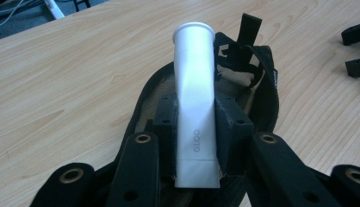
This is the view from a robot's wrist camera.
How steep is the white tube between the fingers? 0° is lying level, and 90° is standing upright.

14°.

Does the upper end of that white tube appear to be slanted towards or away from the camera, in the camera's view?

Away.

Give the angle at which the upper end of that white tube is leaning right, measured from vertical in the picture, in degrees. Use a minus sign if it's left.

-1

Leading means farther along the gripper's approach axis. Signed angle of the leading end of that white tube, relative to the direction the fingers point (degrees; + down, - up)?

-52

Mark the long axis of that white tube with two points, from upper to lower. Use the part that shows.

(194, 22) and (196, 188)

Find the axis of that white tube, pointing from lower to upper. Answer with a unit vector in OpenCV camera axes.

x=0.02, y=-0.94, z=0.35

